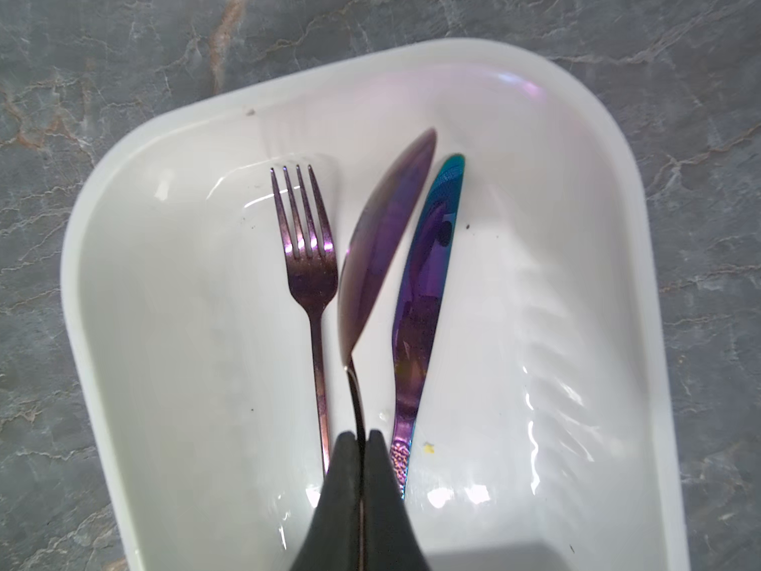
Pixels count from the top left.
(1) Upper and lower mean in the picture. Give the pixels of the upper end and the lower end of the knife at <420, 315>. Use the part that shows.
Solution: <446, 152> and <390, 494>
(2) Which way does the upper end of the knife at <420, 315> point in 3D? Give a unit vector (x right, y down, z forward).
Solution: x=0.15, y=-0.97, z=-0.19
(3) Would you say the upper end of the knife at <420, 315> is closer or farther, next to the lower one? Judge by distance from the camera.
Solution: closer
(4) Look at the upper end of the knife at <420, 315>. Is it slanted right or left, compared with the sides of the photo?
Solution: right
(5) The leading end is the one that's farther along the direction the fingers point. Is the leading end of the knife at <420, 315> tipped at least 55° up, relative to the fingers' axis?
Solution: yes
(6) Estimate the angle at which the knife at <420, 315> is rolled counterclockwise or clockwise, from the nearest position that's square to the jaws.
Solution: 9° clockwise
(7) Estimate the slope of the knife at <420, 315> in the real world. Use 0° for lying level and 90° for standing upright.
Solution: 2°
